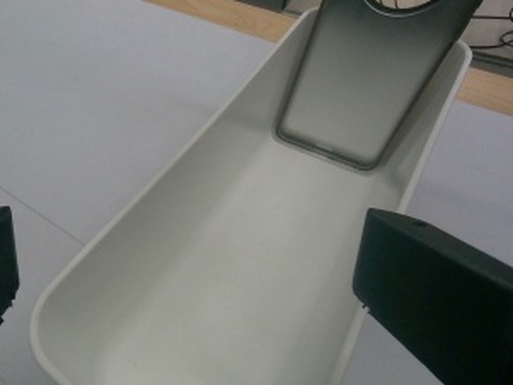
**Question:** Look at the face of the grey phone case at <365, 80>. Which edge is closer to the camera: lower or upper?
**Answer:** upper

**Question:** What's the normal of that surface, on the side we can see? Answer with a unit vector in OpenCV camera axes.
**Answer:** (-0.31, 0.51, -0.80)

